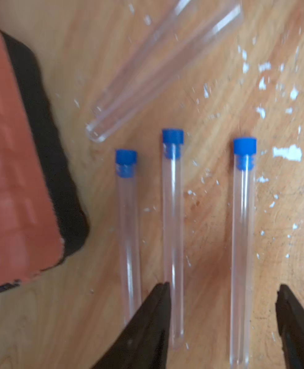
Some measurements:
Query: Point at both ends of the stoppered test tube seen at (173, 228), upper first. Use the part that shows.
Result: (169, 128) and (178, 347)
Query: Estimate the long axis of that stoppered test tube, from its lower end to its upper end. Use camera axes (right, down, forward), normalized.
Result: x=-0.05, y=-0.99, z=-0.11
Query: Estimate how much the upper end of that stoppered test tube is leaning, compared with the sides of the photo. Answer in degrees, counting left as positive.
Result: 2
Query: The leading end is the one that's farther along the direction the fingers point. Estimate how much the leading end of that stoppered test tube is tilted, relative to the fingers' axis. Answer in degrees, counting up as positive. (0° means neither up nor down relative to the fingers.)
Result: 68
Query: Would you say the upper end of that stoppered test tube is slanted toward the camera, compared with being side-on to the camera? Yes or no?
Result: Yes.
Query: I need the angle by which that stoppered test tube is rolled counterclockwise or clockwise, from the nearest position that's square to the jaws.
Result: 1° counterclockwise.
